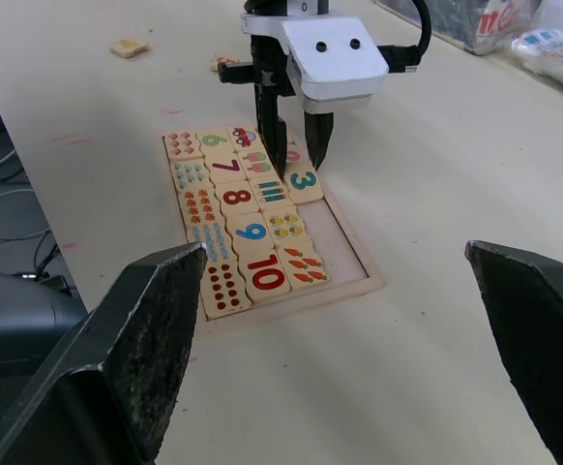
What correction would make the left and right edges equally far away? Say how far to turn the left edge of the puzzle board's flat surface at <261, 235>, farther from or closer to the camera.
turn it farther from the camera by 6 degrees

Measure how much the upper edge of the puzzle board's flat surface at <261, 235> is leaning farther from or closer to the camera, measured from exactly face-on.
farther by 39 degrees

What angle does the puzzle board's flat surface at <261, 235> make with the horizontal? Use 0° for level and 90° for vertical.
1 degree

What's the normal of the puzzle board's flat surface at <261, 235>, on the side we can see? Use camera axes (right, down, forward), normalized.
x=0.12, y=-0.64, z=-0.76

